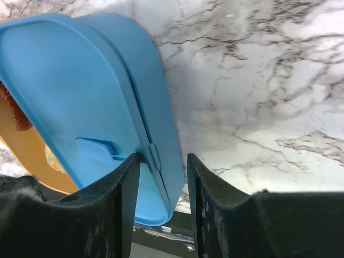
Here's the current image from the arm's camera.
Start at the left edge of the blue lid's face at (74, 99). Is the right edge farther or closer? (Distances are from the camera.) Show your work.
Normal (right, down, forward): x=-0.39, y=0.57, z=-0.72
Result: closer
